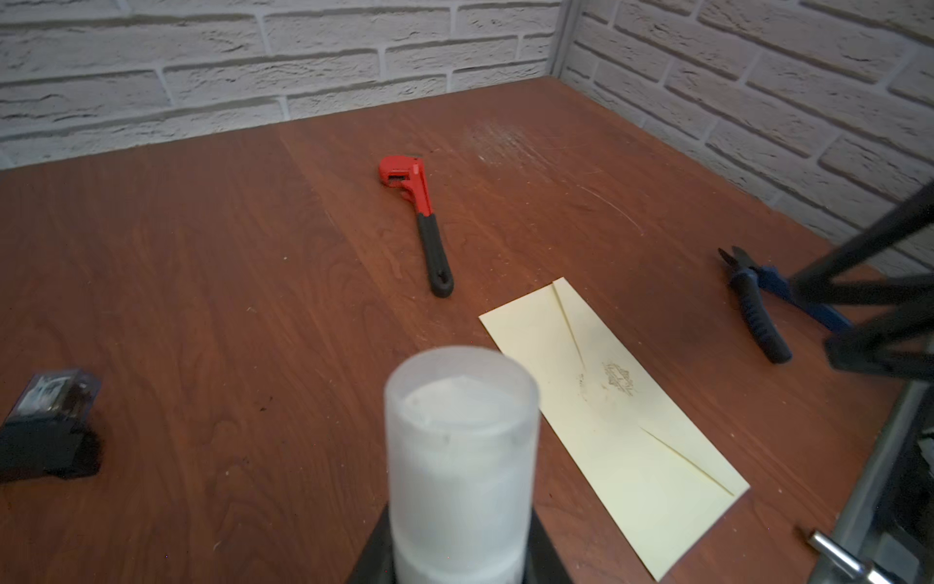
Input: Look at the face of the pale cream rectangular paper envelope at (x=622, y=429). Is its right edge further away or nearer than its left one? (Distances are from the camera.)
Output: further away
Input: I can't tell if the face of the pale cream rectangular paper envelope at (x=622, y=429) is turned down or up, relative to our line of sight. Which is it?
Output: up
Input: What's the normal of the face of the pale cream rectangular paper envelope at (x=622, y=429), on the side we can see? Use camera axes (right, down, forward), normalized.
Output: [0.14, -0.64, -0.76]
